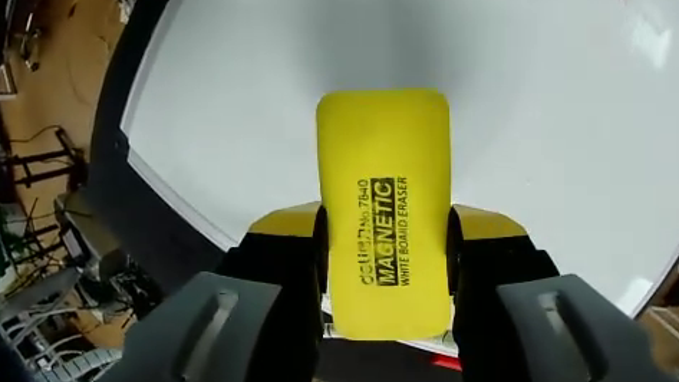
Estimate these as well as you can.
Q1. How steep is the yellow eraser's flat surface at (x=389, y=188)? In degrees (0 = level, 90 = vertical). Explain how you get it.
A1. Normal (right, down, forward): [-0.10, 0.12, -0.99]
Up: [-0.18, 0.34, -0.92]
Result: 14°

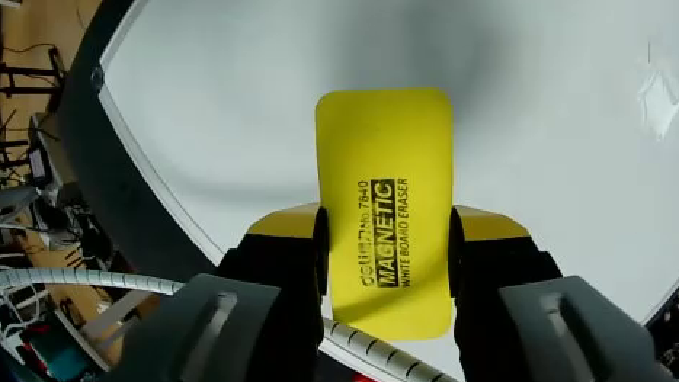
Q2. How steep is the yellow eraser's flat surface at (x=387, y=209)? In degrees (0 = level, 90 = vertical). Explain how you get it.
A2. Normal (right, down, forward): [-0.18, 0.21, -0.96]
Up: [-0.19, 0.33, -0.93]
Result: 7°

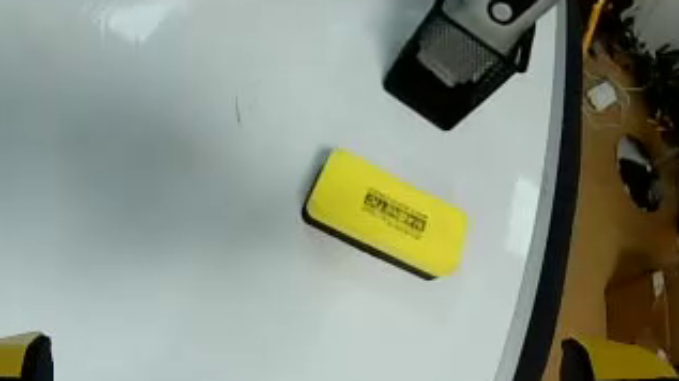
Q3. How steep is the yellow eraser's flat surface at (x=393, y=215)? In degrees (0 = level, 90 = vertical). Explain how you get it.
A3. Normal (right, down, forward): [0.29, -0.33, -0.90]
Up: [0.34, -0.36, -0.87]
Result: 3°

